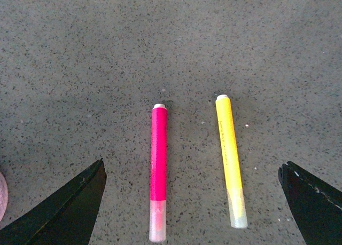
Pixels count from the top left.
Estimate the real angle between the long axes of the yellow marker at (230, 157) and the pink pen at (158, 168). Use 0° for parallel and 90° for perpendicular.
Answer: 4 degrees
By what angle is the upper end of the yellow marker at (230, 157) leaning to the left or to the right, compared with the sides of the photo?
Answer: 7 degrees to the left
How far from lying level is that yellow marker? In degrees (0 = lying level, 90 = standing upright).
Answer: 3 degrees
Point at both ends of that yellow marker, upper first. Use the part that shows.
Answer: (222, 95) and (239, 228)
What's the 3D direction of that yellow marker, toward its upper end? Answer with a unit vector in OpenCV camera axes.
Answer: (-0.07, -0.97, 0.22)
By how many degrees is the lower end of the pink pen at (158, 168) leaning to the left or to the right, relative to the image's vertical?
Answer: 1 degree to the left
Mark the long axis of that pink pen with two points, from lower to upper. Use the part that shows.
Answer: (157, 242) and (159, 104)
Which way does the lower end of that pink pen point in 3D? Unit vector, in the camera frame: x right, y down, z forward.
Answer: (-0.01, 0.97, -0.23)
